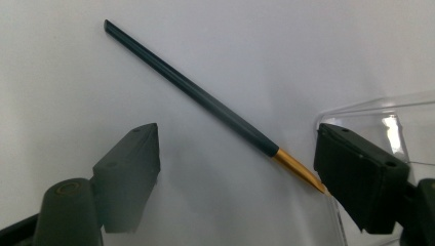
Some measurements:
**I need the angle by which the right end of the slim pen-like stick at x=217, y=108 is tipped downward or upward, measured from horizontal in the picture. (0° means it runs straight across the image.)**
37 degrees down.

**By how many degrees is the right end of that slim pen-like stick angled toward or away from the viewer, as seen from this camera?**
5 degrees away.

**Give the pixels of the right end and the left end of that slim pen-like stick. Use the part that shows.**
x=326, y=190 and x=103, y=23

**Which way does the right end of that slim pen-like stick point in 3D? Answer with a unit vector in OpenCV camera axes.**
x=0.80, y=0.59, z=0.10

